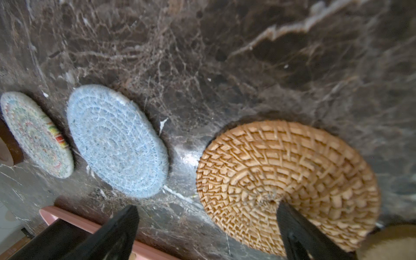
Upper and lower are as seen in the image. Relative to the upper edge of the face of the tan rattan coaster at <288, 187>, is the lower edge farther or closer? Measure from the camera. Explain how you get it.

Normal (right, down, forward): (-0.33, 0.39, -0.86)
Result: farther

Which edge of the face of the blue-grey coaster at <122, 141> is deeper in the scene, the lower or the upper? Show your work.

Normal (right, down, forward): (-0.33, 0.42, -0.85)
Result: the lower edge

